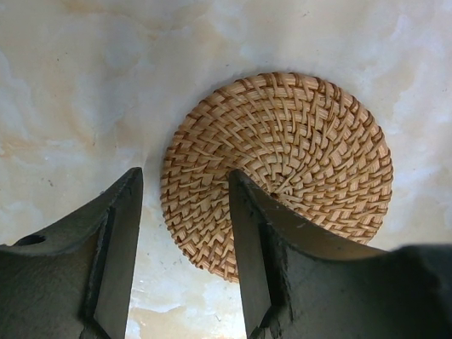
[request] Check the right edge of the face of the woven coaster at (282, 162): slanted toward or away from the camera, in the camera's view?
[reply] Away.
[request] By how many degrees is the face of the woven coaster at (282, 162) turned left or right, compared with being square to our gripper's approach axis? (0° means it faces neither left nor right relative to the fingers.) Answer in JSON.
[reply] {"direction": "left", "degrees": 2}
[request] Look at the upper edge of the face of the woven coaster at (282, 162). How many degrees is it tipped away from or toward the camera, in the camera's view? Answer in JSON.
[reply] {"direction": "toward", "degrees": 18}
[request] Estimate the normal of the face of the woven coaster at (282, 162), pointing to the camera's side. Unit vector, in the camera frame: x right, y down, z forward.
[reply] (0.08, 0.32, -0.94)
